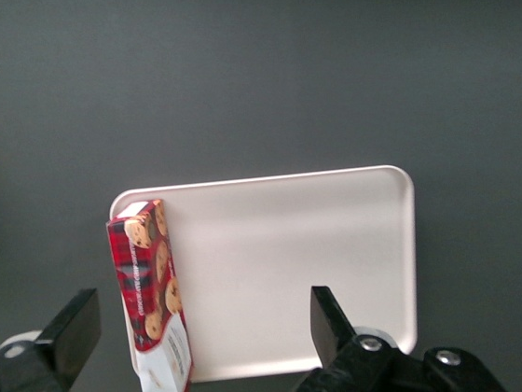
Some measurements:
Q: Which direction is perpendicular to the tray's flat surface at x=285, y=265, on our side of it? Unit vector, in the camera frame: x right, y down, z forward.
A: (0.07, 0.18, -0.98)
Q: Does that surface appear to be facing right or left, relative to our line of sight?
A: Right.
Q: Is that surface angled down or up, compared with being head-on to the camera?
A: Down.
